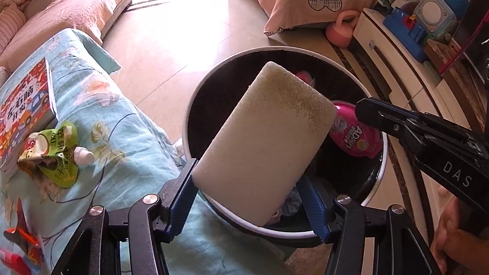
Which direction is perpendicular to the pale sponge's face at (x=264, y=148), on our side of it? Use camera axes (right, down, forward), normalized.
[-0.06, 0.01, -1.00]

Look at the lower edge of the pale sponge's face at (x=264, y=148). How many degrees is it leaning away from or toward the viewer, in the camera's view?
away from the viewer by 4°

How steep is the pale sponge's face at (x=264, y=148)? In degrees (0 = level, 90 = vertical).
28°

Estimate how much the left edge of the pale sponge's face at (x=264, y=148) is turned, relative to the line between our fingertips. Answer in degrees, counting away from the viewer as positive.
4

